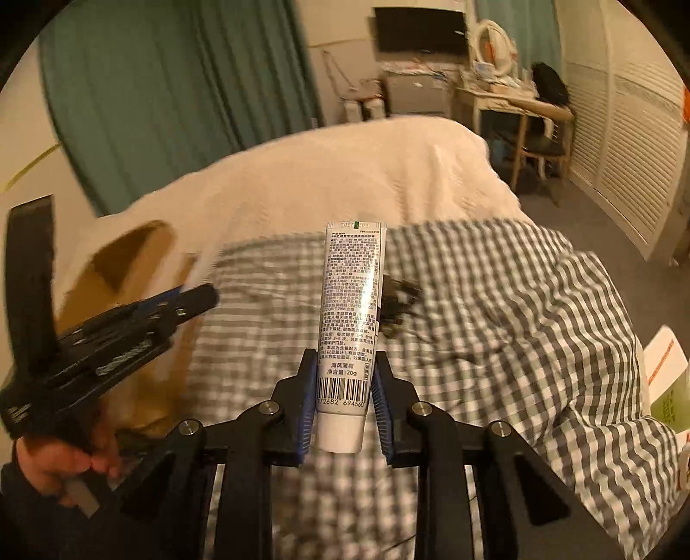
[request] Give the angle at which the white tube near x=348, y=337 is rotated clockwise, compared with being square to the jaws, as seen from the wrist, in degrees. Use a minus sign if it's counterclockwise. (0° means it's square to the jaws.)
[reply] 5
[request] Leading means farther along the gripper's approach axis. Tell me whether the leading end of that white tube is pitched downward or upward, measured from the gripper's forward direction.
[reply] Upward
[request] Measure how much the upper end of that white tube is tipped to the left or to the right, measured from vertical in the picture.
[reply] To the right by 5°
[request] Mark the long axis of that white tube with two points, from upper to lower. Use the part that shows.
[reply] x=358, y=220 and x=337, y=452
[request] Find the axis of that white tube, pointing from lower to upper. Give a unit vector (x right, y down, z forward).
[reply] [0.09, -0.97, 0.22]
